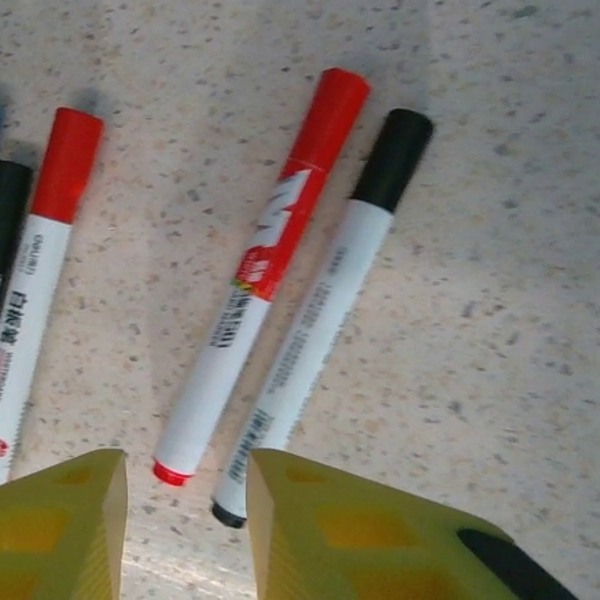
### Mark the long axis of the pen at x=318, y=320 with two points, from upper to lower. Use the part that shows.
x=419, y=113 and x=218, y=520

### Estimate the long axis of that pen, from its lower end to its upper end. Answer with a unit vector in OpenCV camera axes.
x=0.43, y=-0.90, z=-0.02

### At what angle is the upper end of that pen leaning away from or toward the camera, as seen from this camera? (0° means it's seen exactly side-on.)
3° toward

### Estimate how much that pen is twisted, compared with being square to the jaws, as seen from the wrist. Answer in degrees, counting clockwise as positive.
27

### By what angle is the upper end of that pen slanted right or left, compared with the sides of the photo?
26° right

